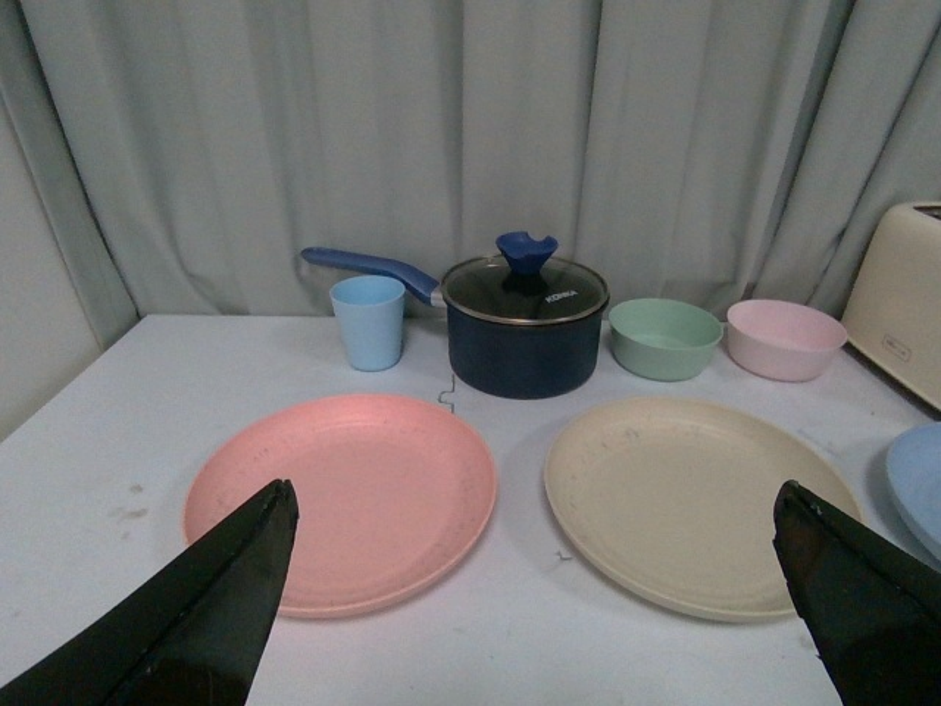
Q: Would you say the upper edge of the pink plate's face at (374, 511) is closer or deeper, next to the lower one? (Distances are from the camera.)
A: deeper
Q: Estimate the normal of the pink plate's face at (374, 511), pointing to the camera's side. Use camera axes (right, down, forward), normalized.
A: x=-0.02, y=-0.87, z=-0.50
